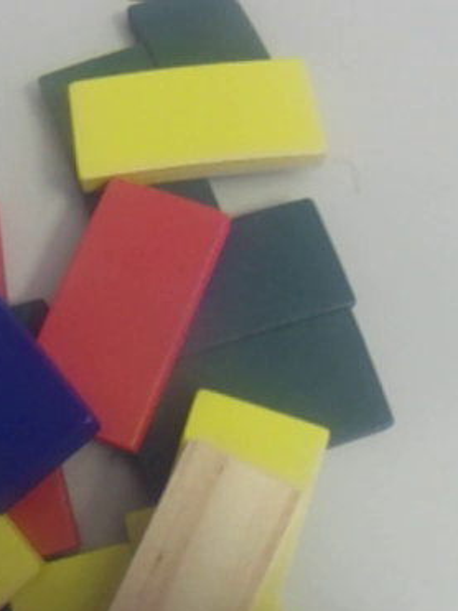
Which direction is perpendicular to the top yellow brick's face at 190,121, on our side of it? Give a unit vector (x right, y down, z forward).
x=0.04, y=-0.29, z=-0.96
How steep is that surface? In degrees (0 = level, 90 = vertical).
1 degree
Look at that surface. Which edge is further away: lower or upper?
upper
